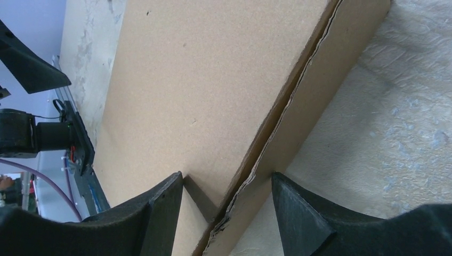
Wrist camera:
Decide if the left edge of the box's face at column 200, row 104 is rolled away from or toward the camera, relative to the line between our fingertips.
Away
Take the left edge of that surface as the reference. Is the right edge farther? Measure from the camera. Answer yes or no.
No
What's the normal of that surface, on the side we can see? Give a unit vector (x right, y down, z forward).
(-0.69, 0.01, -0.72)
